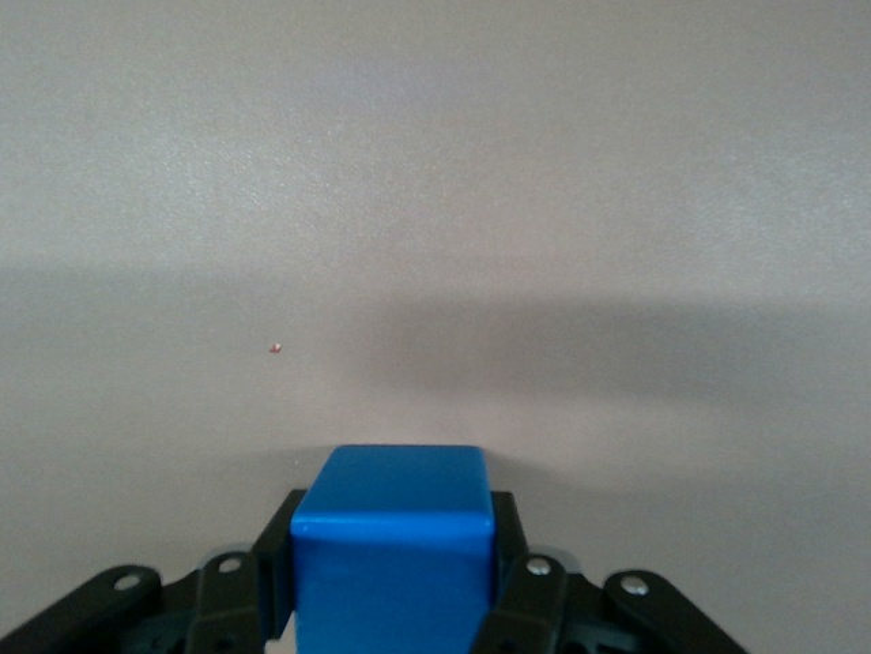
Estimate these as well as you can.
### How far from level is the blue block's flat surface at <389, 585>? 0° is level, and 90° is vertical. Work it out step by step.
Normal (right, down, forward): x=0.03, y=0.13, z=-0.99
Up: x=-0.04, y=0.14, z=-0.99
Result: 4°

